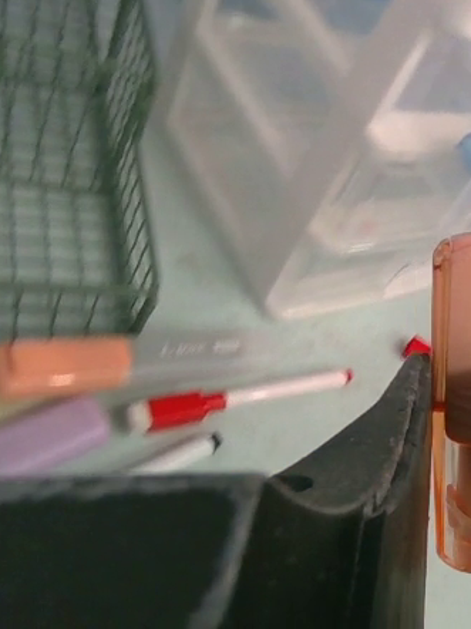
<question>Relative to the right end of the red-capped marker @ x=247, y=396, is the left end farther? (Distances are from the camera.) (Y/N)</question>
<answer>N</answer>
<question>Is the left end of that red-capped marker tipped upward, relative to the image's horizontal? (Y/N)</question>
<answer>N</answer>
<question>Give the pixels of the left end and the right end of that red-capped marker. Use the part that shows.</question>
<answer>x=127, y=420 and x=352, y=374</answer>
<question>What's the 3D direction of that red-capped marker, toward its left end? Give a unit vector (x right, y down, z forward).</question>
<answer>(-0.88, 0.09, -0.46)</answer>
